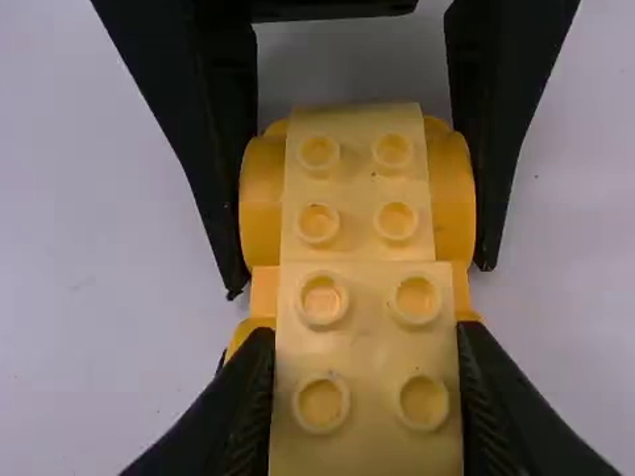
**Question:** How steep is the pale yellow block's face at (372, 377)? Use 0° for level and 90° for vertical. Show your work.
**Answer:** Normal (right, down, forward): (-0.13, -0.27, -0.95)
Up: (-0.10, -0.34, -0.94)
Result: 4 degrees

